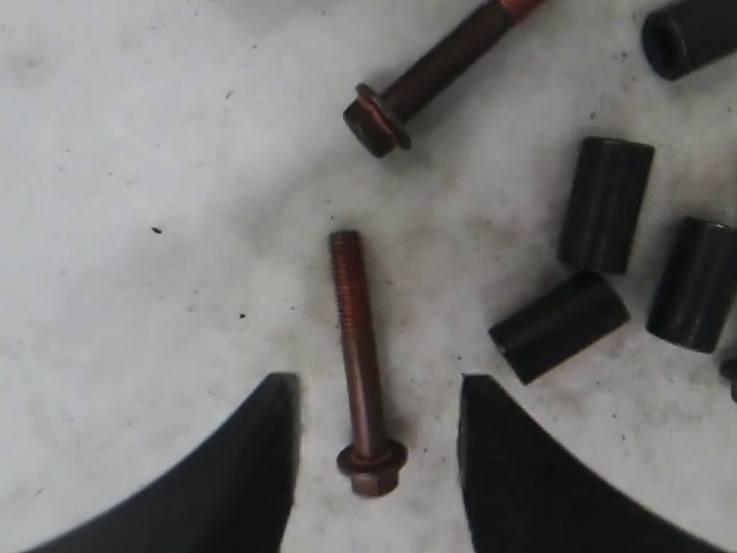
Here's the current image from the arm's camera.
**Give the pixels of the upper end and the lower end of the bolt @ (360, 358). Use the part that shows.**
(346, 231) and (376, 497)

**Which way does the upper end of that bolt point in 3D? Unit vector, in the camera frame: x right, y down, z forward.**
[-0.11, -0.98, -0.18]

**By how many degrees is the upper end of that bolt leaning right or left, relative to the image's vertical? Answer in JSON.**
{"direction": "left", "degrees": 7}

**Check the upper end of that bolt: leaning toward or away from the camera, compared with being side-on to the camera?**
Toward.

